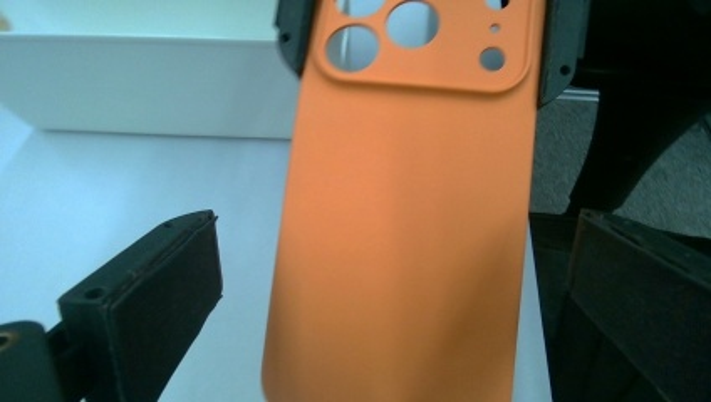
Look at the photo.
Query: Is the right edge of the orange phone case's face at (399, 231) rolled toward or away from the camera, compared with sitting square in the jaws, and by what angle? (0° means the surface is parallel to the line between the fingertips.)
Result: 3 degrees toward
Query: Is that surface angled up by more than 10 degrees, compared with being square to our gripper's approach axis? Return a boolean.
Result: True
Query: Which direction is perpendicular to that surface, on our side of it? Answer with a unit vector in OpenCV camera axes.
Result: x=-0.06, y=-0.09, z=-0.99
